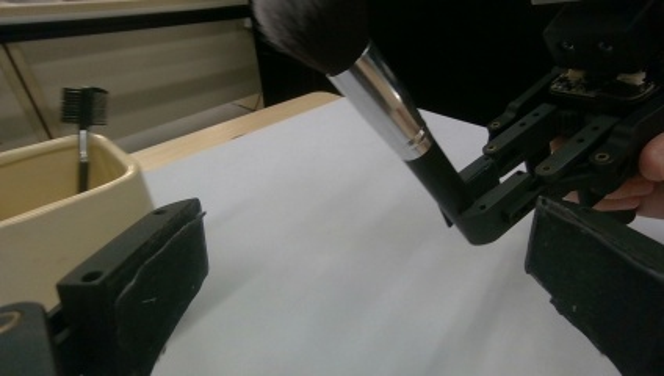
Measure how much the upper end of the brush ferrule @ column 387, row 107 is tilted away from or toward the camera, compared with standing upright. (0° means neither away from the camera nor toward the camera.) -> Toward by 11°.
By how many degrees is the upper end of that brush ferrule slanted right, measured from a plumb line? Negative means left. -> -38
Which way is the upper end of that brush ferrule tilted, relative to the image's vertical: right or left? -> Left.
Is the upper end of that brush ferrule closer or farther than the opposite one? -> Closer.
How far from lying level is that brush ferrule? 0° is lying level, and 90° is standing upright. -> 51°.
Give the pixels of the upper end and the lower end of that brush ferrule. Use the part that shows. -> column 352, row 57 and column 421, row 155
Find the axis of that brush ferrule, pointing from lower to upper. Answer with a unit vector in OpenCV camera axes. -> [-0.61, -0.64, -0.47]
